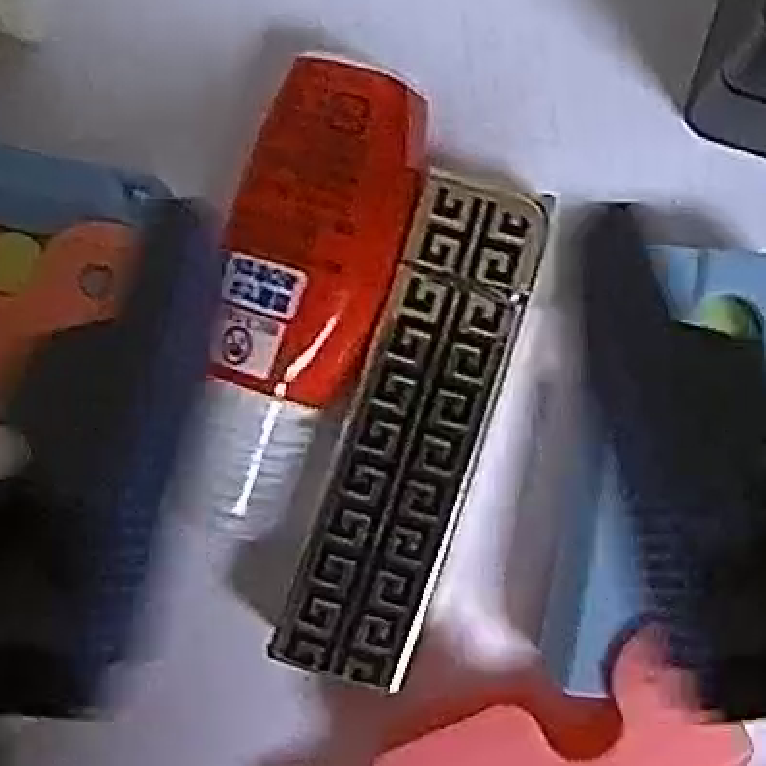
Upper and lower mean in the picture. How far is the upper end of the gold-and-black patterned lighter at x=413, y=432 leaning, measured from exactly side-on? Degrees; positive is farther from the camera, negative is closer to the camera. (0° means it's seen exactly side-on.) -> -4
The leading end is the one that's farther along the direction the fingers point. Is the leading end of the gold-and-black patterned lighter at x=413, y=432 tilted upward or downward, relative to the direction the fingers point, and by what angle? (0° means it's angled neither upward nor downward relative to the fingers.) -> 54° up
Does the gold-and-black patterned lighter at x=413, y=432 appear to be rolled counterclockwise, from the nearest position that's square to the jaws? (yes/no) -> no
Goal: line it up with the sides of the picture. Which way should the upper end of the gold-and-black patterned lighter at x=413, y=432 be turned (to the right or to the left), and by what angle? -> turn it 18° left
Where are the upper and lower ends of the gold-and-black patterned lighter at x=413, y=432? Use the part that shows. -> x=492, y=182 and x=330, y=678
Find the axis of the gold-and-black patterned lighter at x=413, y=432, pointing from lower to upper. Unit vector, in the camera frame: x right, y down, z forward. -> x=0.30, y=-0.95, z=-0.03
